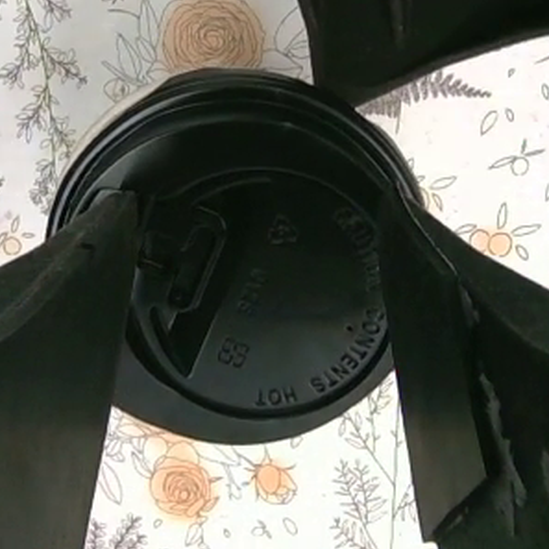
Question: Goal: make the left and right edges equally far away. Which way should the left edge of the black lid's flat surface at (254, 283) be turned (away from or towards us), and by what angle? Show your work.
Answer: Normal (right, down, forward): (0.02, 0.47, -0.88)
Result: 0°

